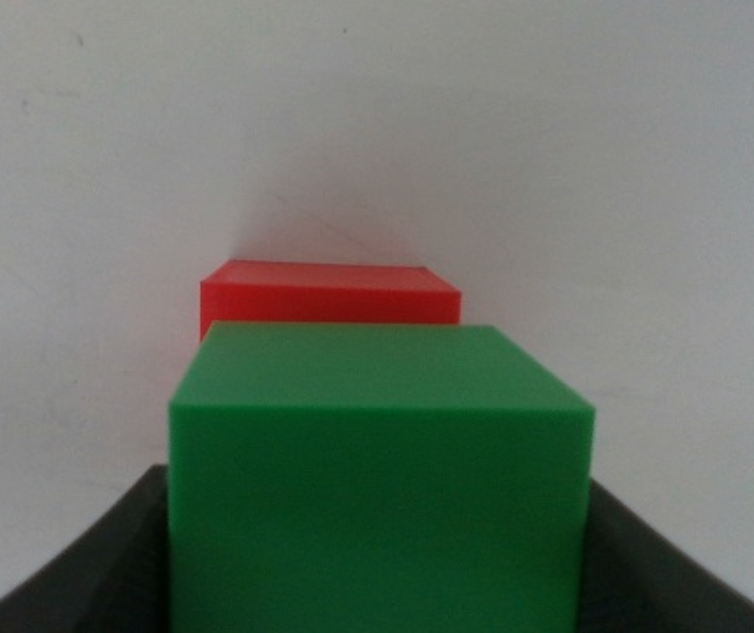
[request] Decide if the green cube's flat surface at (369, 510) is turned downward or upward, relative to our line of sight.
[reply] Downward.
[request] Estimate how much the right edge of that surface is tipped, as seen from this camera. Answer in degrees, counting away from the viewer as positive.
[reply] 5
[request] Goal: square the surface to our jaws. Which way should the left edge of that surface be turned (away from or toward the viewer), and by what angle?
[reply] Turn it 2 deg away from the viewer.
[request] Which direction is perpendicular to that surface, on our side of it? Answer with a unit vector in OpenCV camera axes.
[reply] x=0.10, y=0.14, z=-0.99
